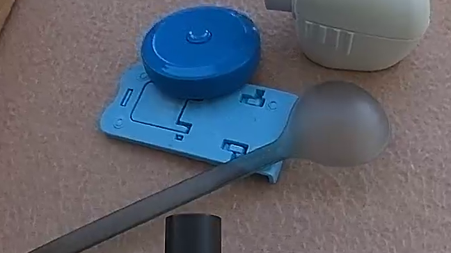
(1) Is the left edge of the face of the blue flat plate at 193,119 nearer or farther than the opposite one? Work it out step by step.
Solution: Normal (right, down, forward): [-0.15, -0.48, -0.87]
Result: Farther
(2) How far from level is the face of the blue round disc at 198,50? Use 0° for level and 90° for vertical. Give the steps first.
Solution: Normal (right, down, forward): [-0.09, -0.58, -0.81]
Up: [-0.10, -0.46, -0.88]
Result: 8 degrees
